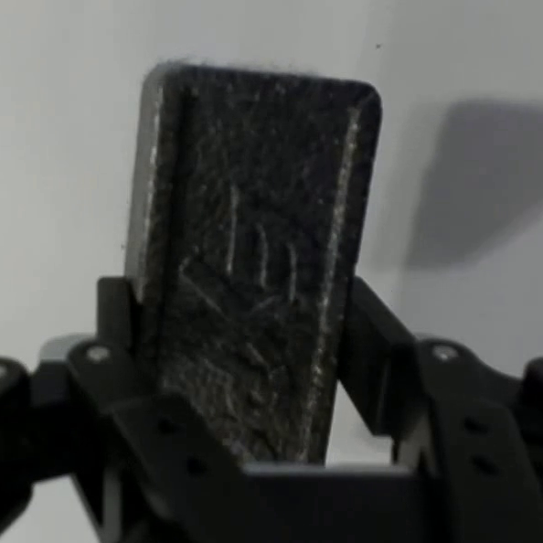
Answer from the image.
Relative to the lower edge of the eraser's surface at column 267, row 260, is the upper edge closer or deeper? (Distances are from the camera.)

closer

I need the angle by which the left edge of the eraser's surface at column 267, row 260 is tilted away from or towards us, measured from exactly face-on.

14° towards

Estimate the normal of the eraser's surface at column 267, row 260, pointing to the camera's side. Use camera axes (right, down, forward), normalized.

[0.24, 0.16, -0.96]

